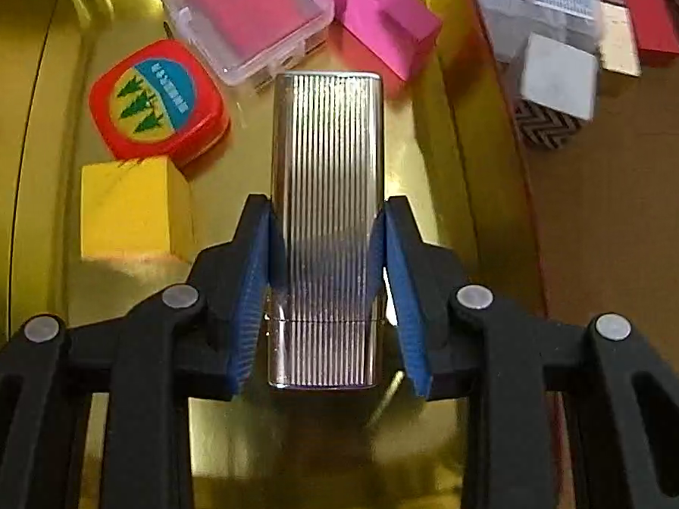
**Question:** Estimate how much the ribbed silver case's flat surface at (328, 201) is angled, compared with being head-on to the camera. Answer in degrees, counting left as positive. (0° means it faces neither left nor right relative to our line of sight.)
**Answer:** -2

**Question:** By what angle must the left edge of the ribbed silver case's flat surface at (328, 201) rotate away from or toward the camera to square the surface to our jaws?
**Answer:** turn it 1 degree away from the camera

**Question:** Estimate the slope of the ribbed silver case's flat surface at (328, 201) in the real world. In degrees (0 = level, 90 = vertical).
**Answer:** 14 degrees

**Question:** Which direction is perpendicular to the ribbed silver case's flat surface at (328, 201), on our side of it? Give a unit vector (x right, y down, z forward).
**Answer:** (0.06, 0.15, -0.99)

